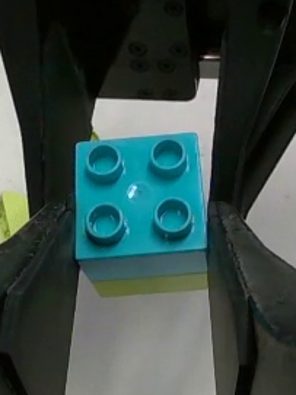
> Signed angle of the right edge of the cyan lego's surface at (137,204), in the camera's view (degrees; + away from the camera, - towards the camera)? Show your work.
Normal (right, down, forward): [-0.10, -0.40, -0.91]
Result: -7
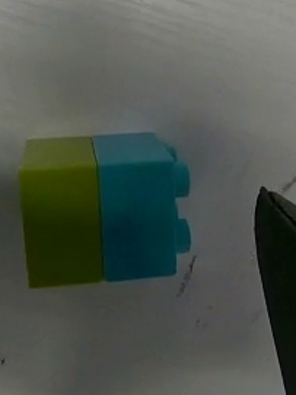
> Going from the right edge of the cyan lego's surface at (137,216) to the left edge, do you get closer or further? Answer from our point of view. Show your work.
Normal (right, down, forward): [0.22, 0.29, -0.93]
Result: Closer.
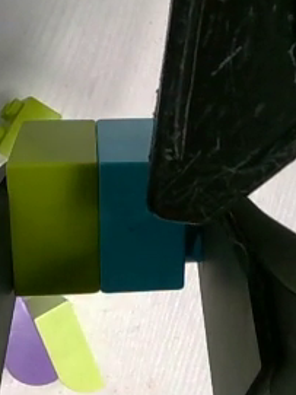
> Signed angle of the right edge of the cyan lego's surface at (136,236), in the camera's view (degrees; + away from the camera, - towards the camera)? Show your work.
Normal (right, down, forward): [0.07, 0.45, -0.89]
Result: 4
